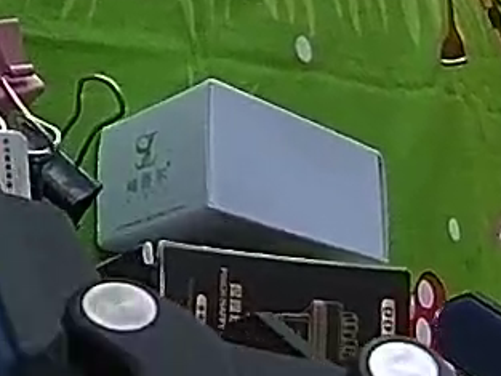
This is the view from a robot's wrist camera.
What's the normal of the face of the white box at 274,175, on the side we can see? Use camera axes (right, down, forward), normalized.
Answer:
(0.76, -0.26, -0.60)
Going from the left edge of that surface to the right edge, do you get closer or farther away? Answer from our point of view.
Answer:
Farther away.
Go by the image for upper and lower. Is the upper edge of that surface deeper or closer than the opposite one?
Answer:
Deeper.
